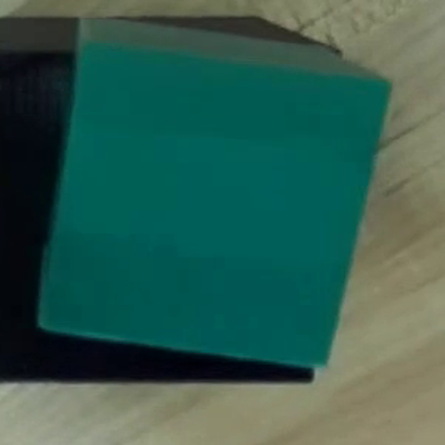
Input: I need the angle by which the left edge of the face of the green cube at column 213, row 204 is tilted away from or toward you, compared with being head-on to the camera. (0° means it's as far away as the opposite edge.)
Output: 4° toward me.
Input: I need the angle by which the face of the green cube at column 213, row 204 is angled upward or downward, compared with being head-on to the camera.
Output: 15° downward.
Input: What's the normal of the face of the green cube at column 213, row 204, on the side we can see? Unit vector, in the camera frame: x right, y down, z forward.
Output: (0.08, 0.28, -0.96)
